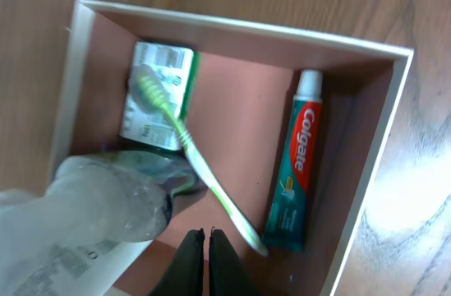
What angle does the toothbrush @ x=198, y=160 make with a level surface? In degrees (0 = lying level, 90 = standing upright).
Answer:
11 degrees
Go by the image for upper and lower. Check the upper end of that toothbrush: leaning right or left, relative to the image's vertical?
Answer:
Left
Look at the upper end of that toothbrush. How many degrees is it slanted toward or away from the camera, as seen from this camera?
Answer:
9 degrees toward
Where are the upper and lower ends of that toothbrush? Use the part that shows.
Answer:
x=134, y=67 and x=264, y=257
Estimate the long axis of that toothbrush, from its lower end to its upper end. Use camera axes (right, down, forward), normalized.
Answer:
x=-0.55, y=-0.82, z=-0.15
